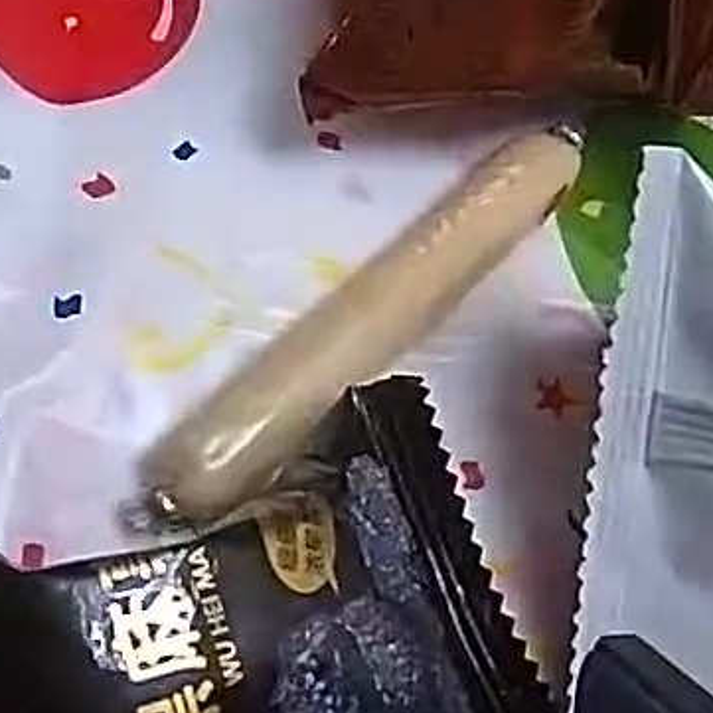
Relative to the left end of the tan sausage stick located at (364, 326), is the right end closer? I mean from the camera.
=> no
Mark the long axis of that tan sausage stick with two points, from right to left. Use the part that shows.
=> (575, 134) and (150, 515)
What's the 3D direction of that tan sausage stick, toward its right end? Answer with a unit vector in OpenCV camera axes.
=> [0.65, -0.59, 0.49]
